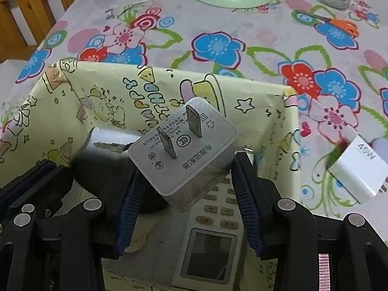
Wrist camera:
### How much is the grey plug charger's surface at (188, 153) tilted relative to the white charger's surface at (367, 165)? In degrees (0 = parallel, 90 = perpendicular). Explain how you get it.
Normal (right, down, forward): (-0.04, -0.41, -0.91)
Other normal: (-0.04, -0.46, -0.89)
Result: 3°

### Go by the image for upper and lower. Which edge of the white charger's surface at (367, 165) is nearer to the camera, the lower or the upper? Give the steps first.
Normal (right, down, forward): (-0.04, -0.46, -0.89)
Result: lower

